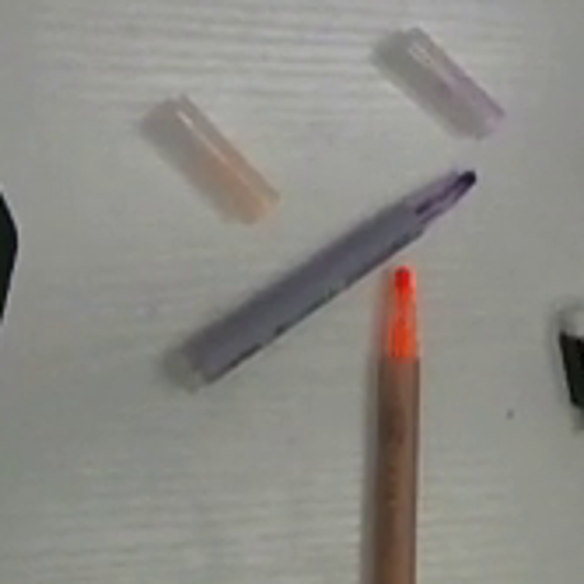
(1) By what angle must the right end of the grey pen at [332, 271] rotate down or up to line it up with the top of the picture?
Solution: Turn it down by 34°.
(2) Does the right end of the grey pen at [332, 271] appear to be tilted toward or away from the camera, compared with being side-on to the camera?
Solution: Away.
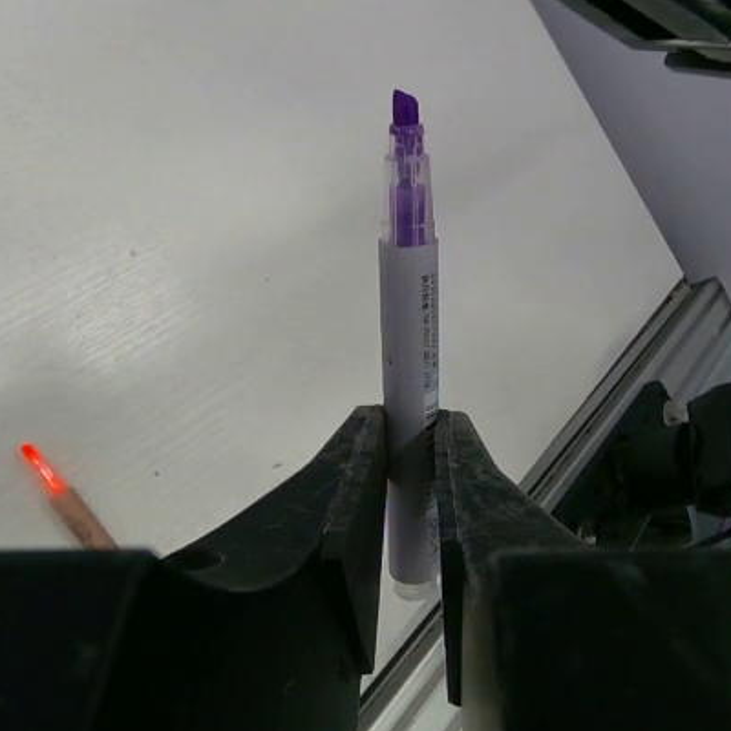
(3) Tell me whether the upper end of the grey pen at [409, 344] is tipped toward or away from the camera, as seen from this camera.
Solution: Toward.
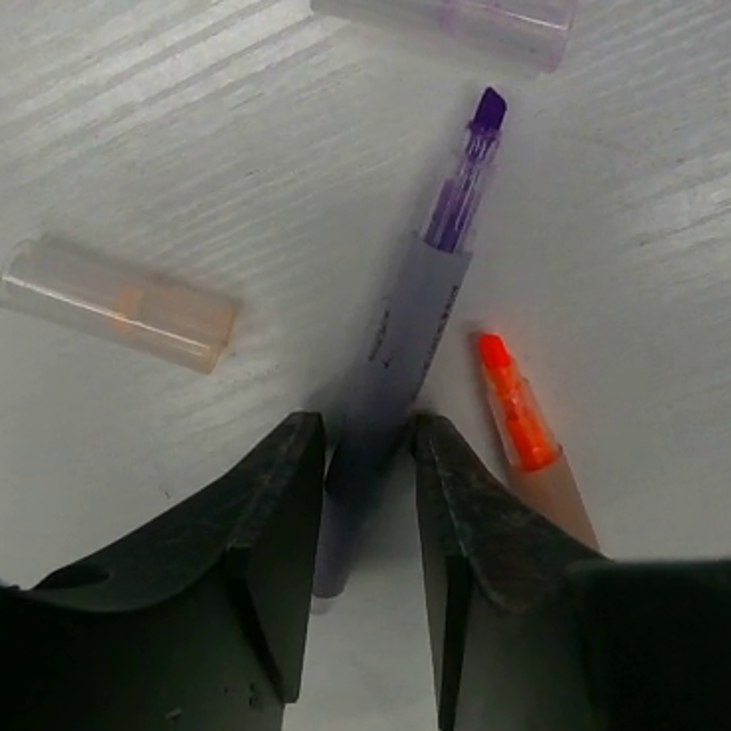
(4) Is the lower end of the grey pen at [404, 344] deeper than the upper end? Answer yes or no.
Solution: Yes.
